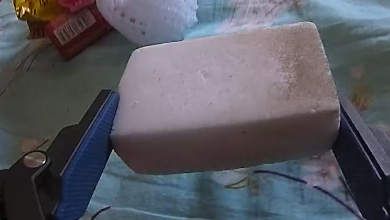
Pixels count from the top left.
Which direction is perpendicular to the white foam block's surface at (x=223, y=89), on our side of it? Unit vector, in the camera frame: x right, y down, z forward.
(-0.26, -0.59, -0.76)
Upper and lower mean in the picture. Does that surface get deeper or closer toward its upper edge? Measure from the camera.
Deeper.
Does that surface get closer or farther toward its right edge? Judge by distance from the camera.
Closer.
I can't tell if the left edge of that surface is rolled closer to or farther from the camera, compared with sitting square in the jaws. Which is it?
Farther from the camera.
